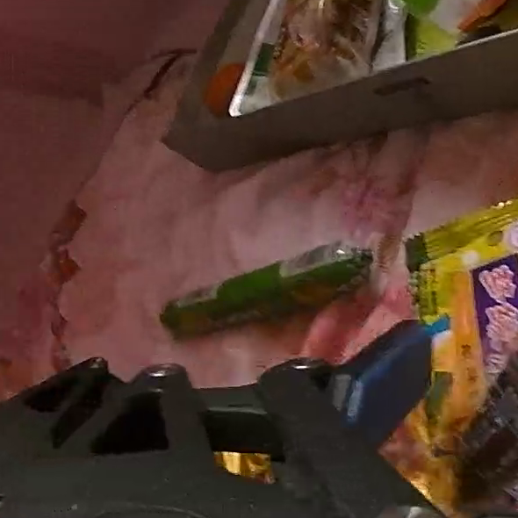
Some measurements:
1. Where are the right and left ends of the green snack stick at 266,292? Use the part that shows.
373,259 and 161,325
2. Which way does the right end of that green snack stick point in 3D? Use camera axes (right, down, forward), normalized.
x=0.61, y=-0.22, z=-0.76
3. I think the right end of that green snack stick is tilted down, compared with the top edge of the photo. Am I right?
No
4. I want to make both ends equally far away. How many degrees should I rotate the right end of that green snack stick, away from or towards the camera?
Turn it 52 degrees away from the camera
